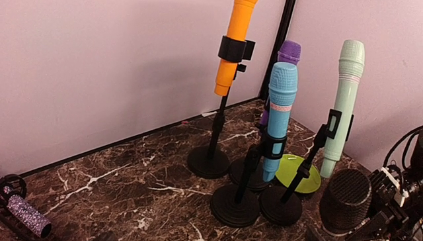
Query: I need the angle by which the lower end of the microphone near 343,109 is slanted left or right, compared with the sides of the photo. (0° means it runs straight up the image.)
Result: 12° left
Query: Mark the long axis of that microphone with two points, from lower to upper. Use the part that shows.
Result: 325,177 and 353,40
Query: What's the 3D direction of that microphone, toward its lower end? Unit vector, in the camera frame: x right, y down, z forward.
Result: (-0.16, 0.97, 0.18)
